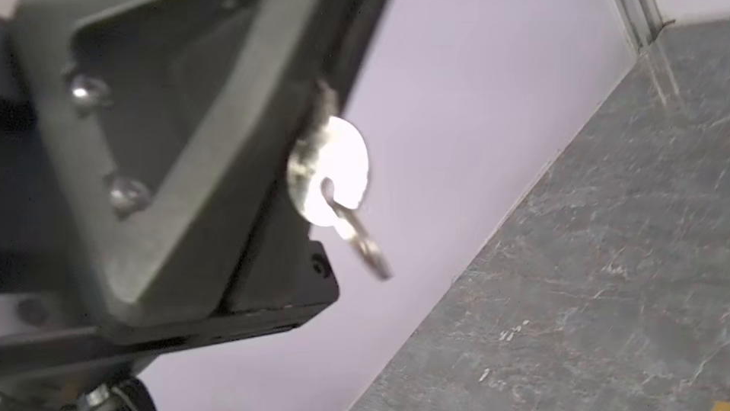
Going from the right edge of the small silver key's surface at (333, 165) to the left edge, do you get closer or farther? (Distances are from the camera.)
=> Farther
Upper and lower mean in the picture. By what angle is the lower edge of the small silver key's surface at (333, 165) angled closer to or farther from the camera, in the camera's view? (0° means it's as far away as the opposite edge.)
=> 7 deg closer to the camera
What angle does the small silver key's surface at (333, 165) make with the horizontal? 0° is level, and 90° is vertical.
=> 50 deg
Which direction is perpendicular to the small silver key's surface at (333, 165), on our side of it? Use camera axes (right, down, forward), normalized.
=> (-0.49, -0.05, -0.87)
